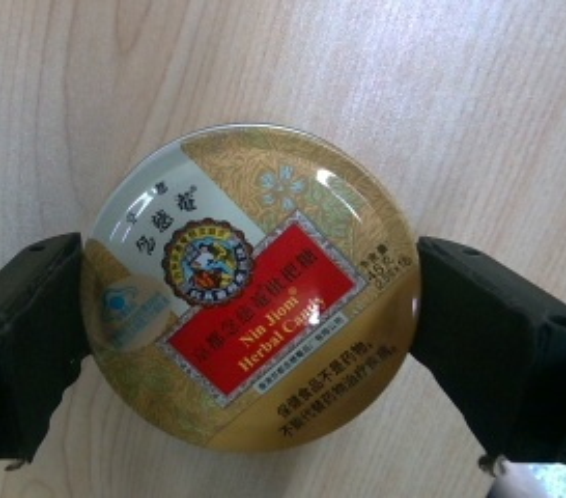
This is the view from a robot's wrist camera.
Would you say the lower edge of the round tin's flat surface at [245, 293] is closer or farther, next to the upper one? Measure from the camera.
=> farther
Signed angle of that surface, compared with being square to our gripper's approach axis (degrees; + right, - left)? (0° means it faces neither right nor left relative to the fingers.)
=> -2
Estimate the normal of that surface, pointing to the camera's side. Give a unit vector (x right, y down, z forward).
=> [0.14, 0.21, -0.97]
